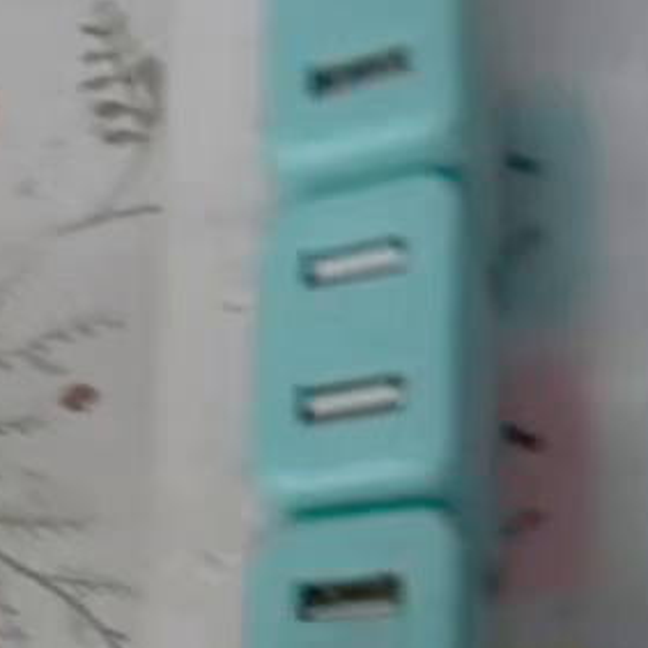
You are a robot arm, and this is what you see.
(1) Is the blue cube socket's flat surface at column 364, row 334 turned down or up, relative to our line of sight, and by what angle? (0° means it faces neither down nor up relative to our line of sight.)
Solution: up by 29 deg
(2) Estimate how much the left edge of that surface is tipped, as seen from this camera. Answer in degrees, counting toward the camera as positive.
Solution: -14
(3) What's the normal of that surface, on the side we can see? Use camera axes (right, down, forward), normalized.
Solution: (-0.24, -0.48, -0.84)
